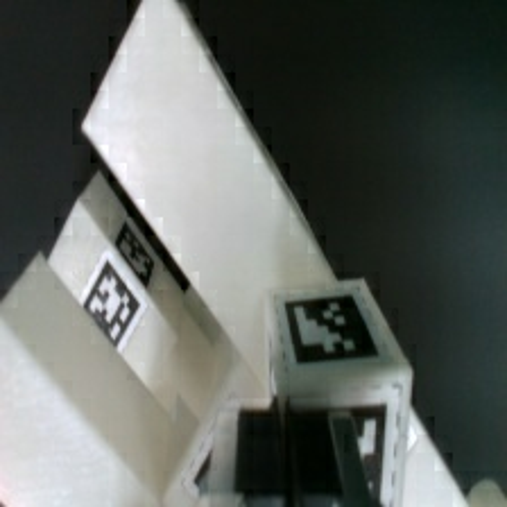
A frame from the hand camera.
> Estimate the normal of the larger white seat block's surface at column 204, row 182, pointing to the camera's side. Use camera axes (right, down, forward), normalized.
x=0.03, y=0.28, z=-0.96
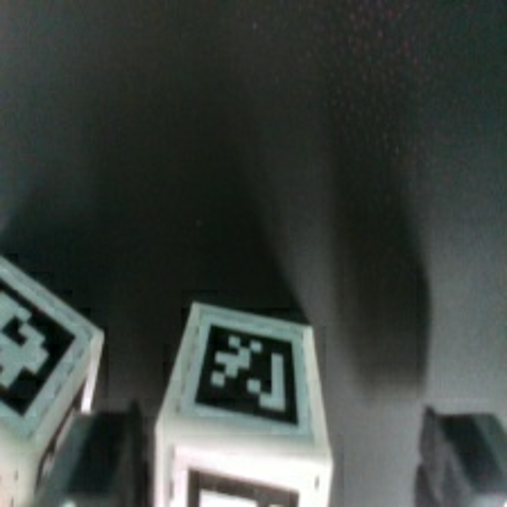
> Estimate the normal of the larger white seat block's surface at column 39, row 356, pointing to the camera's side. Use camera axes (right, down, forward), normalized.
x=0.44, y=-0.81, z=-0.39
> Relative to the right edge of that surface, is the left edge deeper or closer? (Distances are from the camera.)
Closer.
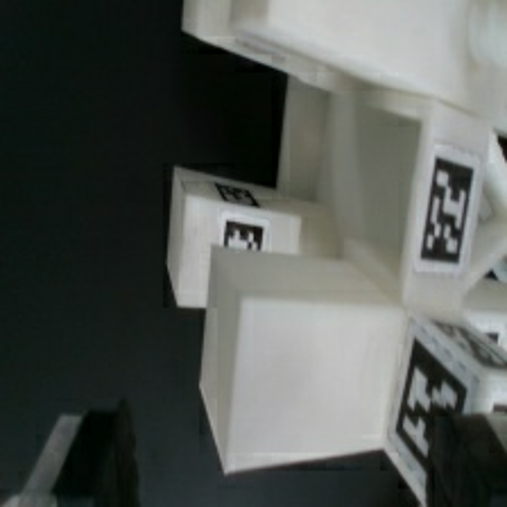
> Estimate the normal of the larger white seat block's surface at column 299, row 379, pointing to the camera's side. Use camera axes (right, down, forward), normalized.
x=0.37, y=0.22, z=-0.90
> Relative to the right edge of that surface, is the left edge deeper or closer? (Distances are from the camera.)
Closer.
